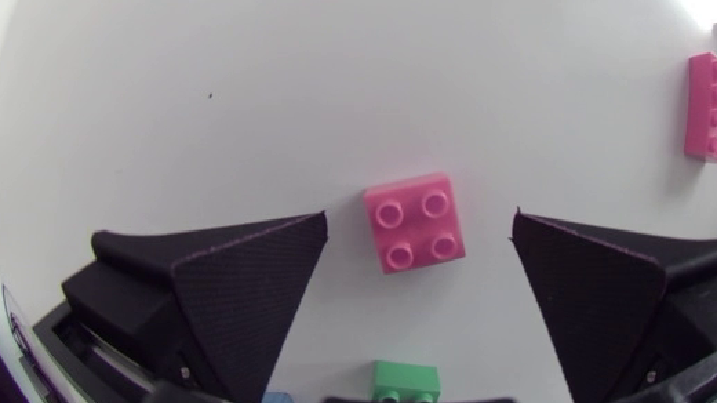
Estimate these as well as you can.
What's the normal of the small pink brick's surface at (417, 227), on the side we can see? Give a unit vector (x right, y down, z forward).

x=-0.13, y=0.18, z=-0.98

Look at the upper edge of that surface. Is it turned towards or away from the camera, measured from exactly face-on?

towards the camera

